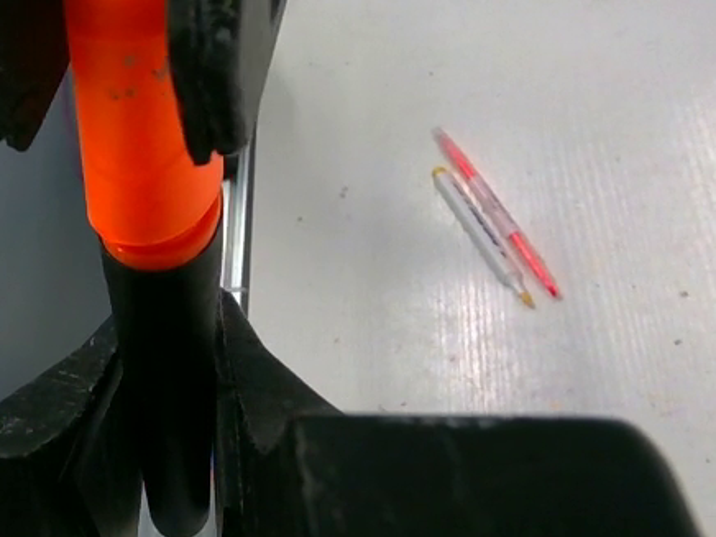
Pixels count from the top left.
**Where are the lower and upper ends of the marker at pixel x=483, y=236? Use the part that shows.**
x=531, y=308 and x=436, y=167

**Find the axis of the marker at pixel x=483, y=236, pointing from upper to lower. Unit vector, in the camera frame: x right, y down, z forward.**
[0.38, 0.78, -0.50]

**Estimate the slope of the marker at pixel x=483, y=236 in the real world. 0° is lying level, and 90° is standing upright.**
2 deg

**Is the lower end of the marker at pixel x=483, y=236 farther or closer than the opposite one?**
closer

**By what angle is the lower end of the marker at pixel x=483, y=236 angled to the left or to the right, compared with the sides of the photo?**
to the right by 34 deg

